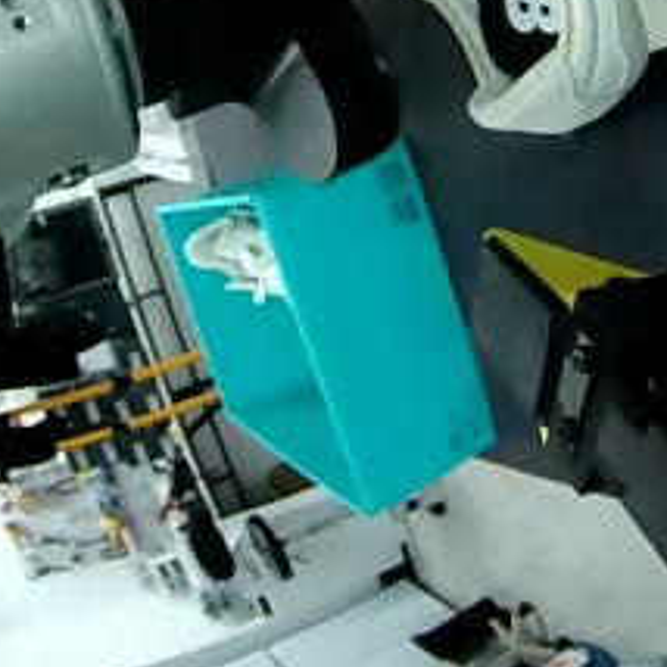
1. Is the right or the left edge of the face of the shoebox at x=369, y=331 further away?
the right edge
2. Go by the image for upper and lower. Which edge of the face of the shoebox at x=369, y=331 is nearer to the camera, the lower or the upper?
the upper edge
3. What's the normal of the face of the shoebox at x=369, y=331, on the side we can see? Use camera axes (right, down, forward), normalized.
(0.47, 0.14, -0.87)
